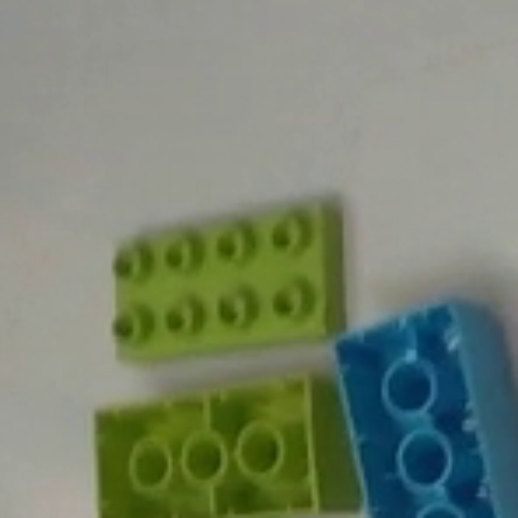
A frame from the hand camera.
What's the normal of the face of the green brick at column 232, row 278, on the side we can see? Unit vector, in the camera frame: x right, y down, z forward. x=-0.56, y=-0.19, z=-0.80
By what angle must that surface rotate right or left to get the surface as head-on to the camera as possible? Turn it right by 36°.
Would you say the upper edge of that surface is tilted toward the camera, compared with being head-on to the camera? No.
